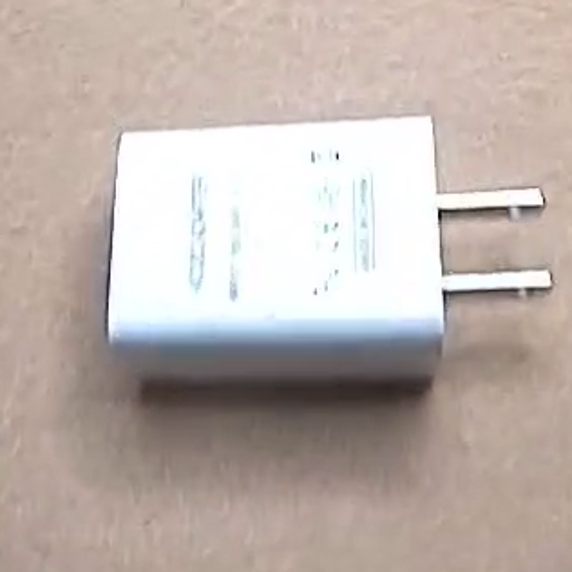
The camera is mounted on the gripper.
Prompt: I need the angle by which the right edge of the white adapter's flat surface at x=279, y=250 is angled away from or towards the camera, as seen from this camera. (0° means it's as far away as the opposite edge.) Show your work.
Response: Normal (right, down, forward): x=-0.10, y=-0.34, z=-0.94
Result: towards by 6°

